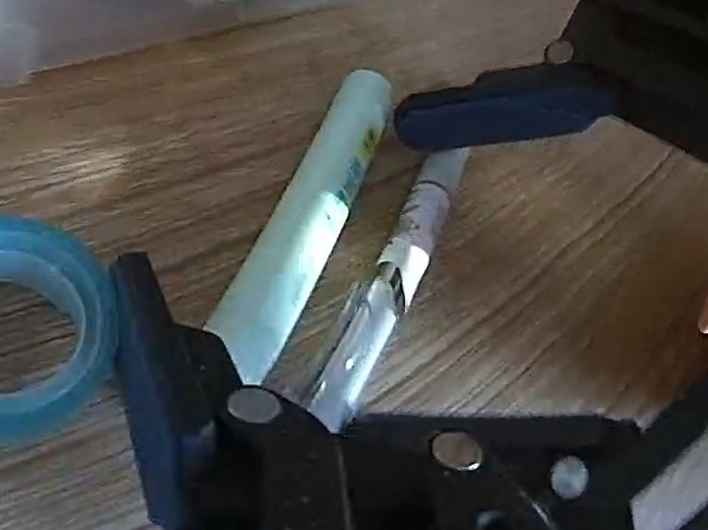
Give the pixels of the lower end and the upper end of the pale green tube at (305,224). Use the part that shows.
(225,371) and (375,72)
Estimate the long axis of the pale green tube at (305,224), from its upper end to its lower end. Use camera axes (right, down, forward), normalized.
[-0.33, 0.75, -0.58]
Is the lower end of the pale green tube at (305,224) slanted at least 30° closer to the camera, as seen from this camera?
Yes.
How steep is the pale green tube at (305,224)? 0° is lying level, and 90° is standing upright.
2°.
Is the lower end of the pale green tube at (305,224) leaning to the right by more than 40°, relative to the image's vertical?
No.
